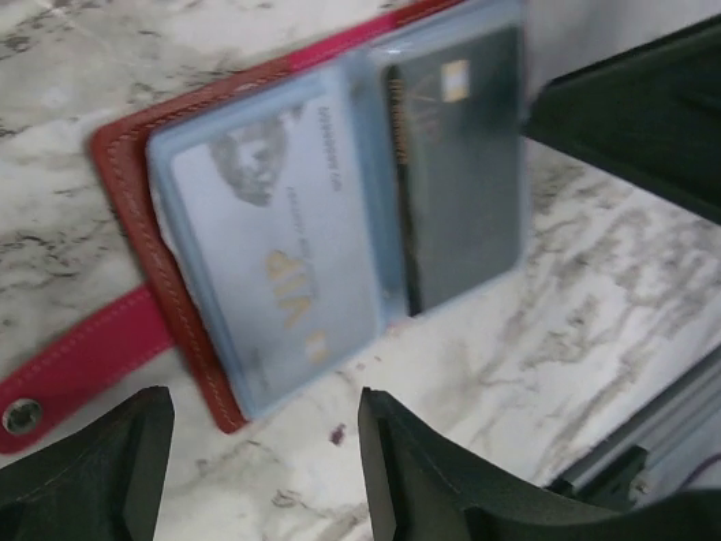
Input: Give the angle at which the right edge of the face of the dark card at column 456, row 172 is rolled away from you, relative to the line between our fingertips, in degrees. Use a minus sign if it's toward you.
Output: 30
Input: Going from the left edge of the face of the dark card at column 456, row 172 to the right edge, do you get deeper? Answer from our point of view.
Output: yes
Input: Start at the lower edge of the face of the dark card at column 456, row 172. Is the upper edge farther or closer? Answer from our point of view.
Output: closer
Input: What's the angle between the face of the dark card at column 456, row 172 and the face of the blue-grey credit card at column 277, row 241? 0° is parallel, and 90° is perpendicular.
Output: 3 deg
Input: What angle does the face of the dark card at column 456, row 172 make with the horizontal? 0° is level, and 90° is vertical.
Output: 3 deg
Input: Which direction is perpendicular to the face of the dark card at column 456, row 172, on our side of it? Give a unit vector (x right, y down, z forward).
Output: (0.60, 0.27, -0.76)
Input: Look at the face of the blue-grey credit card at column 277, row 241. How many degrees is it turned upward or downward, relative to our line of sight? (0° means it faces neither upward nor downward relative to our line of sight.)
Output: downward by 15 deg
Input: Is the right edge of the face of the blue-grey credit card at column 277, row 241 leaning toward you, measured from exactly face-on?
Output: no
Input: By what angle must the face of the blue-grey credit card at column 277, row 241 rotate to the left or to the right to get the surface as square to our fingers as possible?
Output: turn it to the left by 35 deg
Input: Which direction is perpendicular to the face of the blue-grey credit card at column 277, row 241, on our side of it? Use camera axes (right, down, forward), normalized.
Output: (0.63, 0.27, -0.72)
